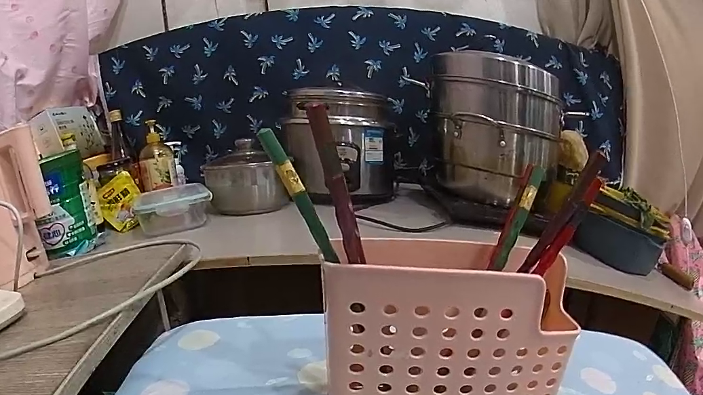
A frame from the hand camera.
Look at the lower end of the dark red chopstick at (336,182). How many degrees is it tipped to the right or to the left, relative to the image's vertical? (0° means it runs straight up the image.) 16 deg right
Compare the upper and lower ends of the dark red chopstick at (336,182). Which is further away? lower
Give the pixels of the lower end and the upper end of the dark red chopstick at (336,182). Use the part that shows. (357,264) and (311,102)
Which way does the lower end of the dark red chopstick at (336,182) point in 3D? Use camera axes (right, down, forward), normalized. [0.17, 0.83, 0.53]
